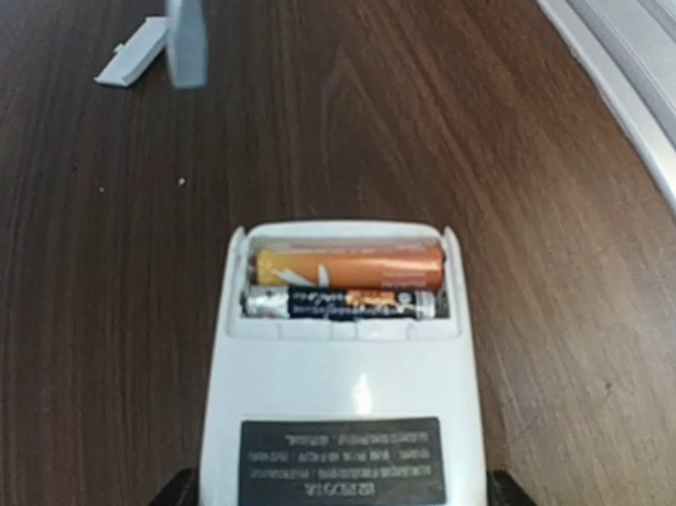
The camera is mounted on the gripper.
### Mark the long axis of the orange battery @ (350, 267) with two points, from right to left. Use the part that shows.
(443, 269) and (257, 264)

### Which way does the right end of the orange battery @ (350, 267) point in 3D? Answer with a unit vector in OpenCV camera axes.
x=1.00, y=0.03, z=-0.09

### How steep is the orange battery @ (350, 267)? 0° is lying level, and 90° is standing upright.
12°.

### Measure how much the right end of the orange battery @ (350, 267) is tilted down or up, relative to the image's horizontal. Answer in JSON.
{"direction": "down", "degrees": 2}

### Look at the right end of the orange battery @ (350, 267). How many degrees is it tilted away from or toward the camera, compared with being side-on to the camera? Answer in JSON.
{"direction": "toward", "degrees": 4}

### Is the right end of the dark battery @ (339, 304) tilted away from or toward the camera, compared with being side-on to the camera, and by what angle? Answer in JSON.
{"direction": "toward", "degrees": 2}

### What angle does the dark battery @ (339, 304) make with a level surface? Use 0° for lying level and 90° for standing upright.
14°.

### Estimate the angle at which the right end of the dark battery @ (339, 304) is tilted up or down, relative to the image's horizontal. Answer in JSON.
{"direction": "down", "degrees": 1}

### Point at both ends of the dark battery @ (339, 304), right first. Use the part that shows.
(435, 304) and (243, 302)

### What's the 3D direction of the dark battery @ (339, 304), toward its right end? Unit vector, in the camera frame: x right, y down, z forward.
x=1.00, y=0.01, z=-0.04

